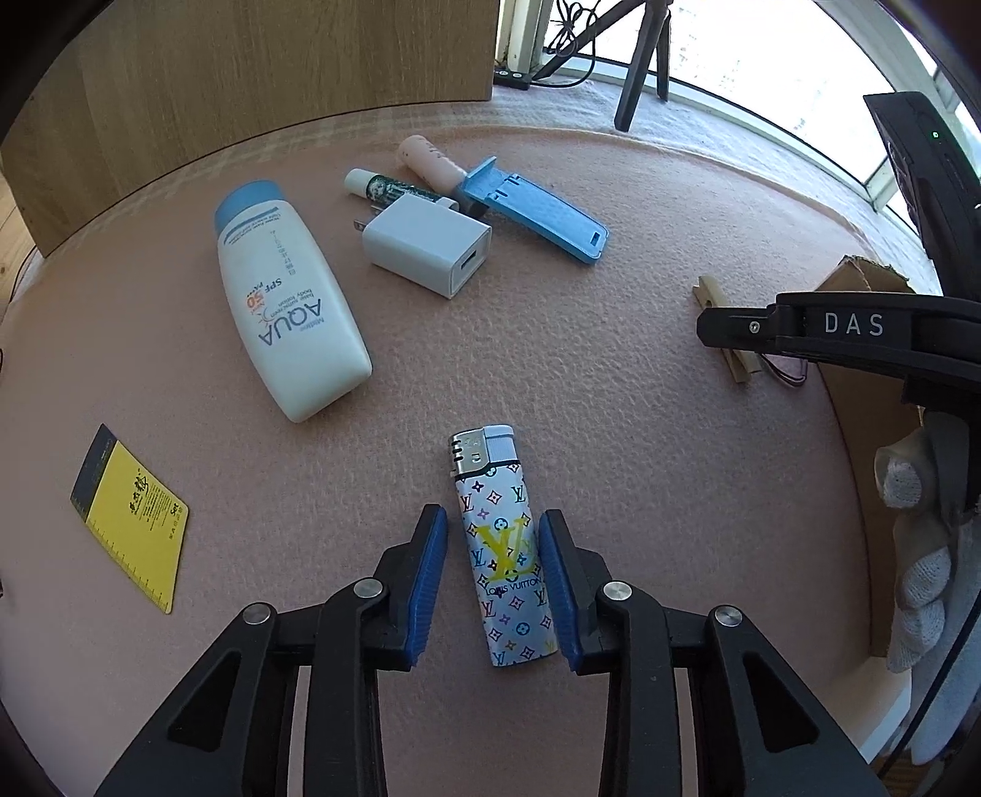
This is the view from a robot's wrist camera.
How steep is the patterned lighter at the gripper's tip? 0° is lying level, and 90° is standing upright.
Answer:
1 deg
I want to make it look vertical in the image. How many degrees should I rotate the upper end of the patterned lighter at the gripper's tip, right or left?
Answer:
turn it right by 10 deg
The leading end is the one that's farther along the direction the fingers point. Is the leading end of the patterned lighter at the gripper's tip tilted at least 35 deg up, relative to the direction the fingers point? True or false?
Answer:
true
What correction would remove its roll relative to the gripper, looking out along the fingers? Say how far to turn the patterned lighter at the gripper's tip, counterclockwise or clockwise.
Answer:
turn it clockwise by 12 deg
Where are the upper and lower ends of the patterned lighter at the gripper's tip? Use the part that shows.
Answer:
x=482, y=426 and x=525, y=662
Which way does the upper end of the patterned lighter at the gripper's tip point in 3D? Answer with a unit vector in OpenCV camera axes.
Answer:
[-0.17, -0.91, 0.39]
